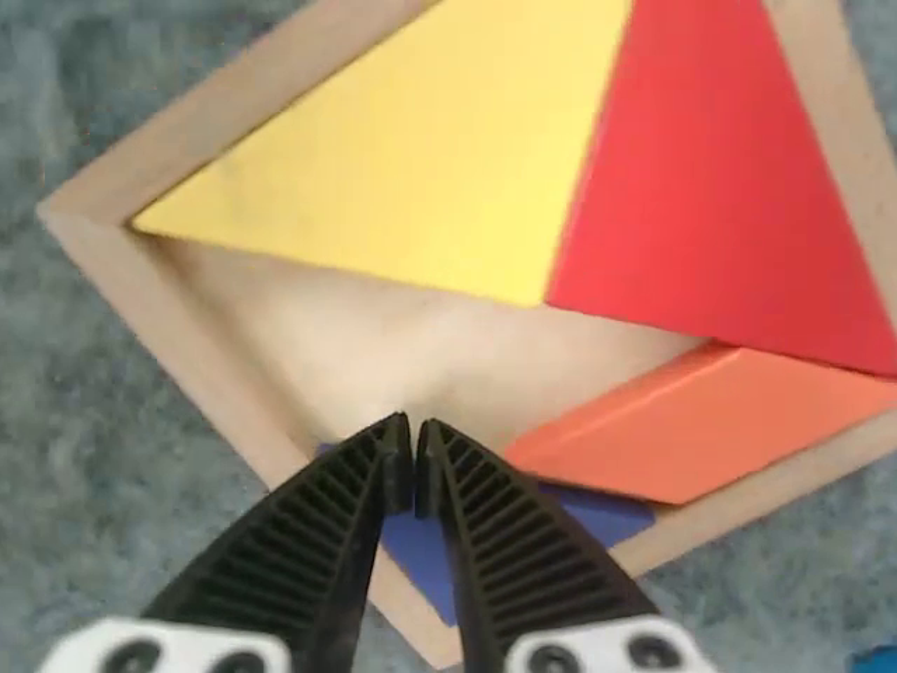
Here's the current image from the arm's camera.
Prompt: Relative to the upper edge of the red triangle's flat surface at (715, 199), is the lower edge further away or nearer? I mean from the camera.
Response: Further away

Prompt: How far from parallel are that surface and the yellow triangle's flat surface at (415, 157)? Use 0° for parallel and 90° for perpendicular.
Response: 1°

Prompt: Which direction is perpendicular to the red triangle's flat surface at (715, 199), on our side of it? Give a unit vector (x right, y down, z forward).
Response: [0.01, 0.34, -0.94]

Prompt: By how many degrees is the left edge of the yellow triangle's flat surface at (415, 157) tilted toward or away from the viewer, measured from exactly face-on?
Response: Away by 4°

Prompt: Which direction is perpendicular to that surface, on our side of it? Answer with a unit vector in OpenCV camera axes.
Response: [-0.02, 0.33, -0.94]

